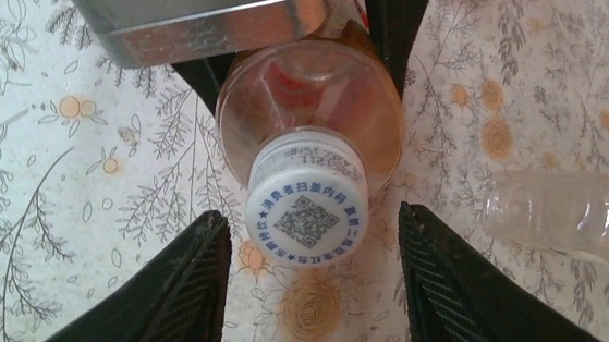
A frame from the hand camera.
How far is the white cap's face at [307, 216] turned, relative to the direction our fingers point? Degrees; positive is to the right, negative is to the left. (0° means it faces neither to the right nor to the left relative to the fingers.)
0
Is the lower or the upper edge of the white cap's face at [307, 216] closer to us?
Upper.
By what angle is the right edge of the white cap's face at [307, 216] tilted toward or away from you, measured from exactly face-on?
0 degrees.
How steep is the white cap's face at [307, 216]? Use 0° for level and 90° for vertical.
39 degrees.
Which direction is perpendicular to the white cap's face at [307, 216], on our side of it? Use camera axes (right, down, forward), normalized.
(0.00, 0.53, -0.85)
